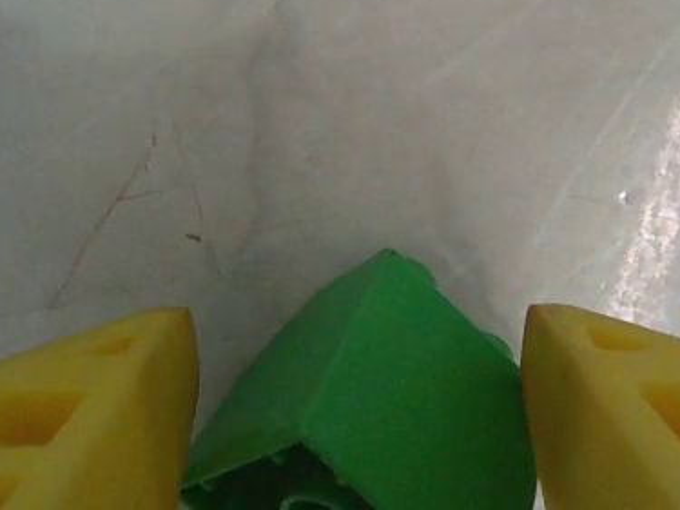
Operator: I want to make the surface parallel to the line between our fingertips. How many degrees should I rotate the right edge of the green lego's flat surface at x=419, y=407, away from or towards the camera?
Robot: turn it towards the camera by 34°
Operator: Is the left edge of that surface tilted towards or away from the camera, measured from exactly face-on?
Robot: towards
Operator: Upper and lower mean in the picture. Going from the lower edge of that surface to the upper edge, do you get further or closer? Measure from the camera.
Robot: further
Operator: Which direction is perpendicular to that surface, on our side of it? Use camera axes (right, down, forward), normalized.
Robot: x=0.54, y=-0.36, z=-0.76
